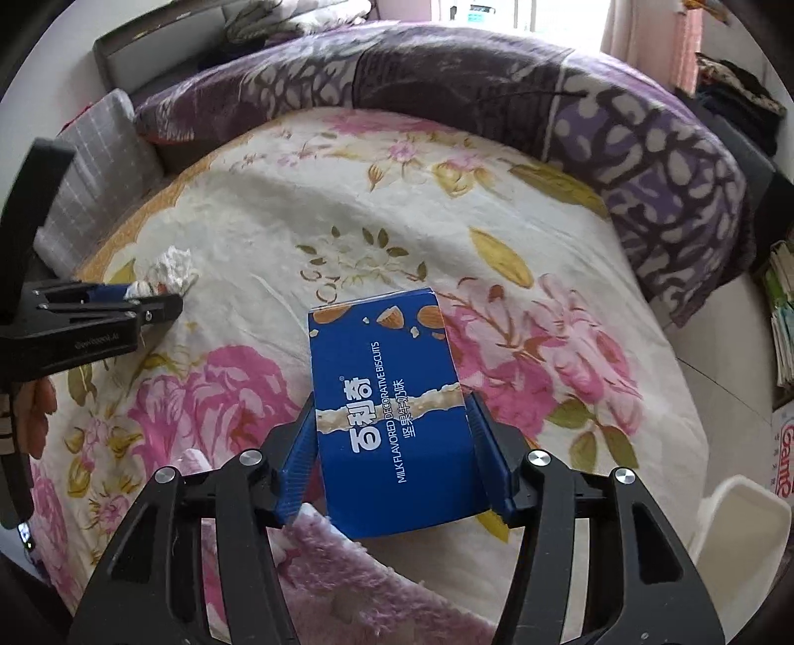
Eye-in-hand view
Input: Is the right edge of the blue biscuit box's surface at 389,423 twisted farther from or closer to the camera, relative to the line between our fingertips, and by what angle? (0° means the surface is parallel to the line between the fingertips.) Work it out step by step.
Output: Normal (right, down, forward): (-0.04, -0.50, -0.87)
Line between the fingertips: (1.00, 0.00, 0.00)
Result: closer by 2 degrees
